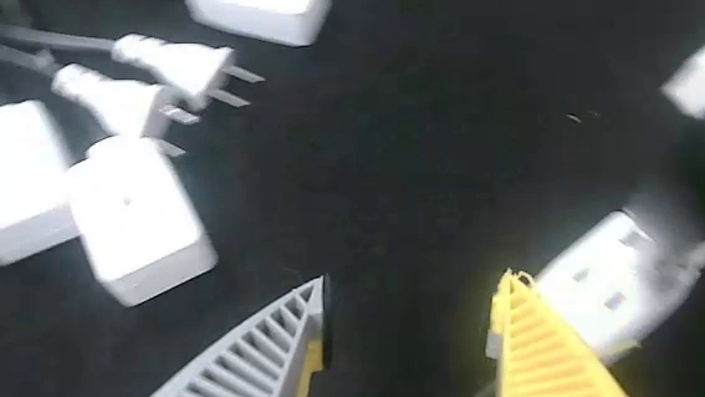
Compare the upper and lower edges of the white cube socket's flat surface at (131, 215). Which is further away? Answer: Upper.
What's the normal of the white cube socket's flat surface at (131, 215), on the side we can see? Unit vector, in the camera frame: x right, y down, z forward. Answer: (-0.03, -0.56, -0.83)
